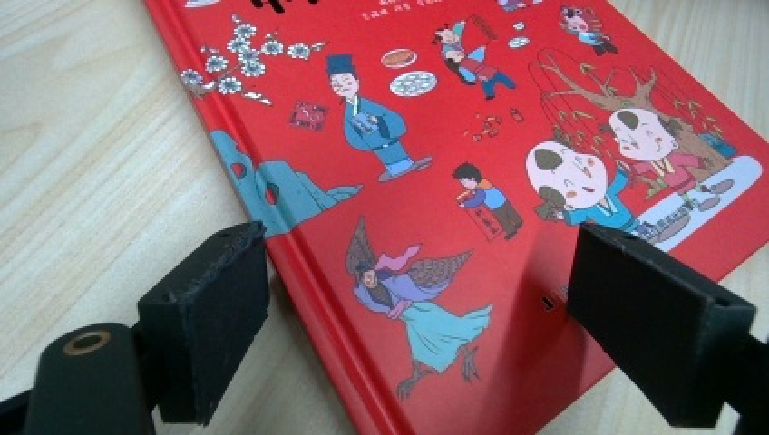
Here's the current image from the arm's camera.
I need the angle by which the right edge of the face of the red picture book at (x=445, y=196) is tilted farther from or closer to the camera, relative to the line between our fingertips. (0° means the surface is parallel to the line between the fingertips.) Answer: Farther by 7°
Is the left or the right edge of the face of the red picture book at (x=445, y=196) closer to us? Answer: Left
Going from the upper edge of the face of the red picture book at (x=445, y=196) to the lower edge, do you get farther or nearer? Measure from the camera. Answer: Nearer
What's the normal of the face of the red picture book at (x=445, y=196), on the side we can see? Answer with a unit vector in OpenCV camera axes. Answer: (0.12, -0.44, -0.89)
